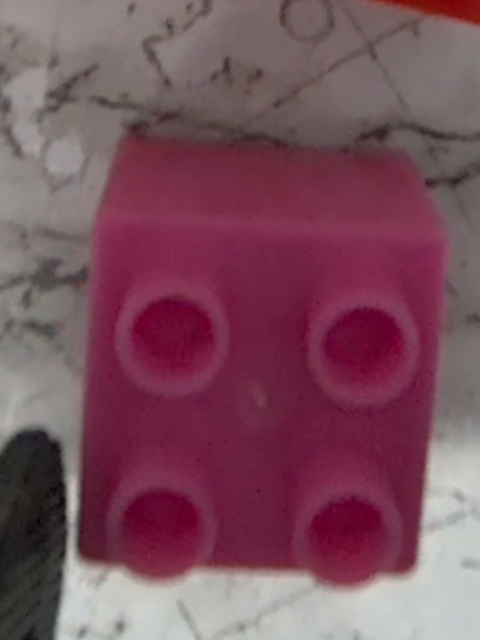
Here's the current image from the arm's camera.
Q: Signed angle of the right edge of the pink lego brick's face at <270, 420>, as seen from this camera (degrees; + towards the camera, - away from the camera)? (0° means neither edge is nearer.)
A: -3
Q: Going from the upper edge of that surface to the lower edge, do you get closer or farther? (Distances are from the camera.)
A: Farther.
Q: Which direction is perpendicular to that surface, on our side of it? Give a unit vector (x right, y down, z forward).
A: x=0.02, y=0.43, z=-0.90
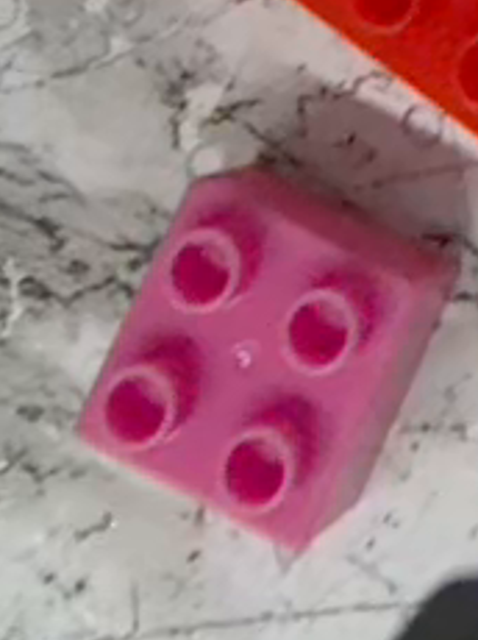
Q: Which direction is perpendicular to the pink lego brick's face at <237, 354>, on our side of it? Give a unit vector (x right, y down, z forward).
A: x=-0.37, y=0.09, z=-0.92
